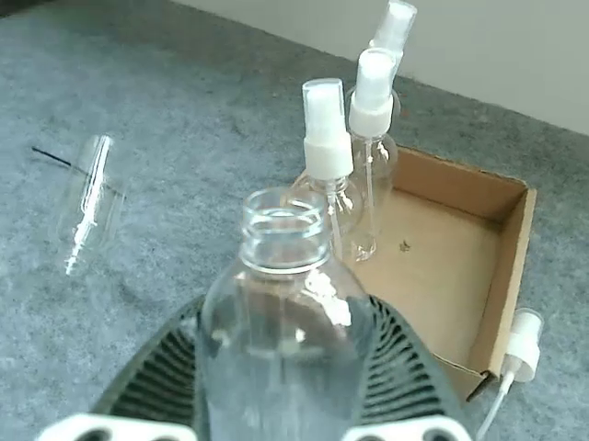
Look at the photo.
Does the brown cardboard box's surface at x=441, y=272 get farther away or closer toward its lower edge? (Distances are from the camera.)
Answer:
Closer.
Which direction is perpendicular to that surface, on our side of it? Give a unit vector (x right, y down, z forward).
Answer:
(0.00, -0.67, -0.74)
